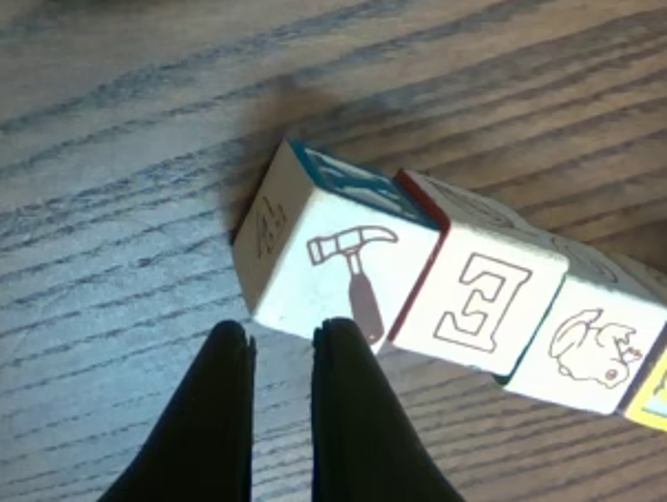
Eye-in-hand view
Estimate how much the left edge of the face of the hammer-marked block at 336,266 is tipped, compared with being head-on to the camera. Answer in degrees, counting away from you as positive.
-17
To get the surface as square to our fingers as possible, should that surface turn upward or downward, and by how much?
Turn it down by 10 degrees.
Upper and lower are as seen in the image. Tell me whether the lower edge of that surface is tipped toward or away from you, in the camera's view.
Away.
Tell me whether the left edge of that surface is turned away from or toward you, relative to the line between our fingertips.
Toward.
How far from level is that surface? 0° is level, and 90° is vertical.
1 degree.
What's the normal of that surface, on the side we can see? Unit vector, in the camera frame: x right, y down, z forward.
x=0.25, y=0.46, z=-0.85
